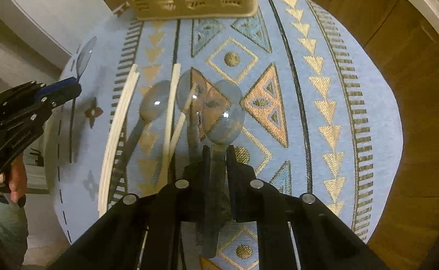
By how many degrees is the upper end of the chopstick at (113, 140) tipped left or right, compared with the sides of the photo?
14° right.

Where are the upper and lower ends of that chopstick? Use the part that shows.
(138, 65) and (101, 217)

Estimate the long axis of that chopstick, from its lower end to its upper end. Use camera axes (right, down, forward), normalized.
(0.24, -0.97, 0.09)

